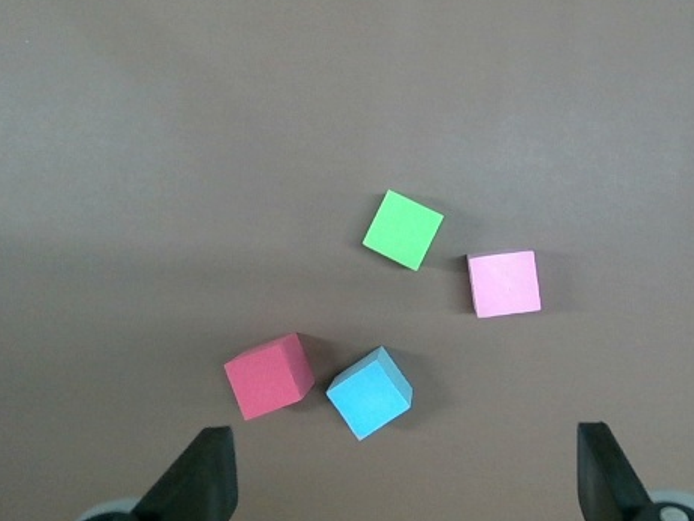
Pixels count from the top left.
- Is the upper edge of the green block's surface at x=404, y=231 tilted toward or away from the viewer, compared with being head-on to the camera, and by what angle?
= 0 degrees
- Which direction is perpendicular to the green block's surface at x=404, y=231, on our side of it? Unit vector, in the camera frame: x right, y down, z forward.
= x=-0.20, y=0.04, z=-0.98
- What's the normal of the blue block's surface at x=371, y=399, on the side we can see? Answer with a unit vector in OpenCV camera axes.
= x=-0.18, y=0.07, z=-0.98
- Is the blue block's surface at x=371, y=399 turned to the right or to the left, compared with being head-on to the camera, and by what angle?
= 8 degrees left
